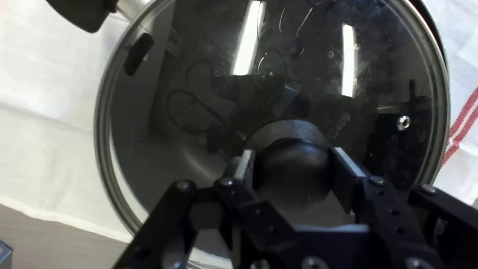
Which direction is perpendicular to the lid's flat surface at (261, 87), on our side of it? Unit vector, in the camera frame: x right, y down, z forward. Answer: [0.03, 0.23, -0.97]
